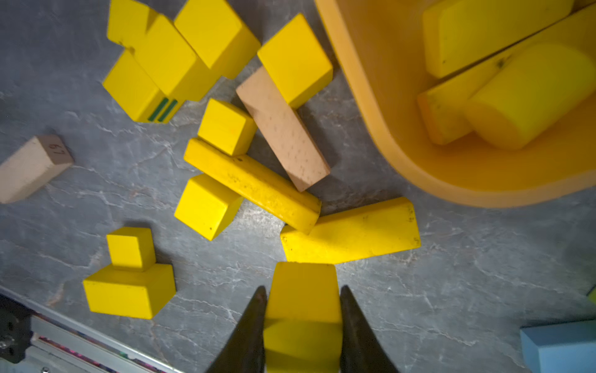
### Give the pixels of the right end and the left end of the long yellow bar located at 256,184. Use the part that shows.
318,218 and 186,147

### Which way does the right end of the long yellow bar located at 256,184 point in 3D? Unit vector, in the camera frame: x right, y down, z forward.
(0.90, 0.44, 0.03)

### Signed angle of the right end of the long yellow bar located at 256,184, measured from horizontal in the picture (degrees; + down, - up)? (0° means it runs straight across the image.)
28

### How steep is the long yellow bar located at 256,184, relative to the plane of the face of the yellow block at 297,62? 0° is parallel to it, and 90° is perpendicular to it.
3 deg.

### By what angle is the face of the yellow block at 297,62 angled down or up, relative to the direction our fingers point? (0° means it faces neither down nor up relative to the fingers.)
Up by 13 deg.

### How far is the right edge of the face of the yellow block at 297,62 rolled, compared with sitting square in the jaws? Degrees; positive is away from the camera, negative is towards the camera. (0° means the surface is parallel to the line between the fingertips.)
-8

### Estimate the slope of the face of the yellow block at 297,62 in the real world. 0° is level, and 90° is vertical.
1 deg.

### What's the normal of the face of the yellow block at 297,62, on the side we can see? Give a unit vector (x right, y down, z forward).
(-0.15, 0.25, -0.96)

